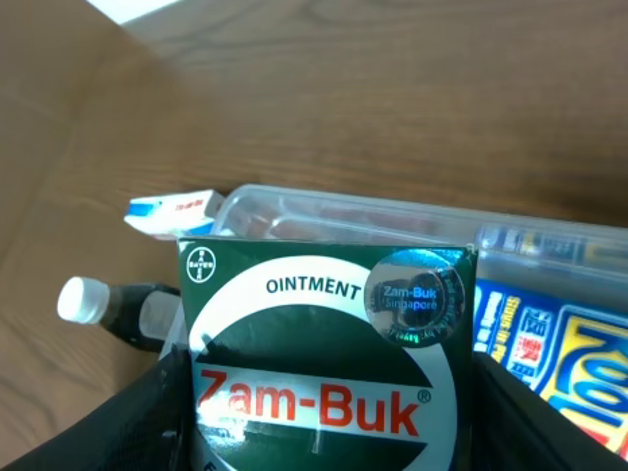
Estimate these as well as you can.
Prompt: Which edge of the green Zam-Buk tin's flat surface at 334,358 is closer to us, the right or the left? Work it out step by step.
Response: Normal (right, down, forward): x=-0.22, y=-0.03, z=-0.98
Result: Right.

